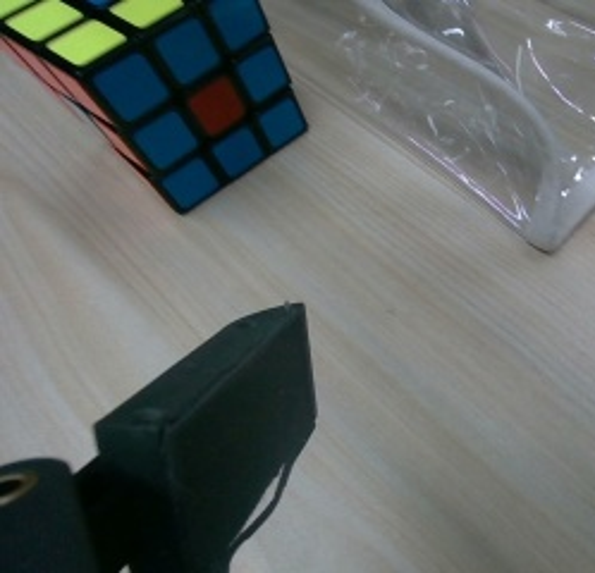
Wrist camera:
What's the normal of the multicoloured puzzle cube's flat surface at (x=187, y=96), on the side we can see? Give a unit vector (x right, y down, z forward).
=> (0.61, 0.53, -0.59)
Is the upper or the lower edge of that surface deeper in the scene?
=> lower
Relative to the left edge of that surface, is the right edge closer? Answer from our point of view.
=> no
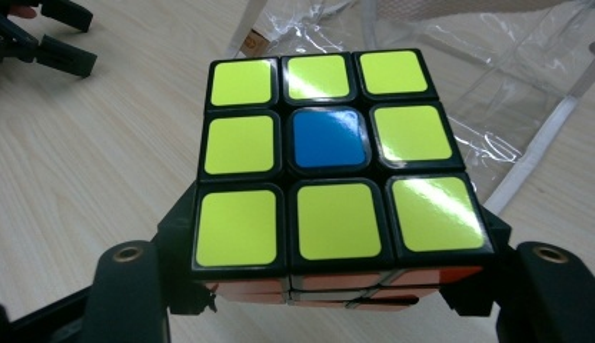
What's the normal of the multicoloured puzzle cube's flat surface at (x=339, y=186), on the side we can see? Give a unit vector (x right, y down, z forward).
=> (-0.04, -0.40, -0.91)
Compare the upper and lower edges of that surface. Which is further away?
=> upper
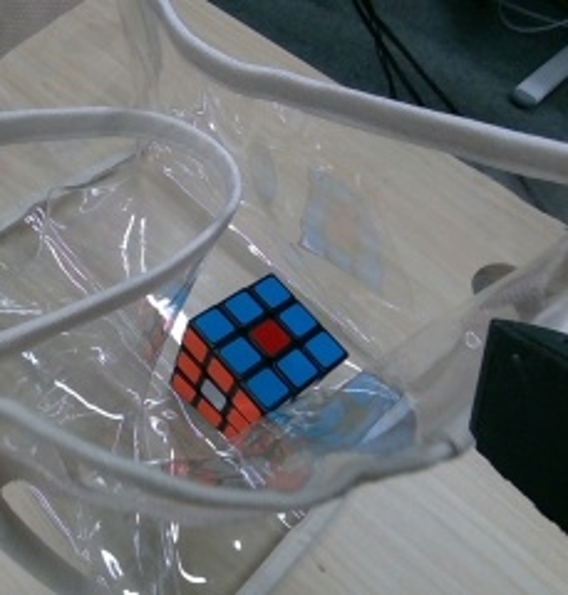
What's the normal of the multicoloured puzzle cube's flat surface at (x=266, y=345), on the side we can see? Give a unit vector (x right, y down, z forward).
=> (0.27, -0.49, -0.83)
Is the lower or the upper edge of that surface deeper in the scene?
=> upper
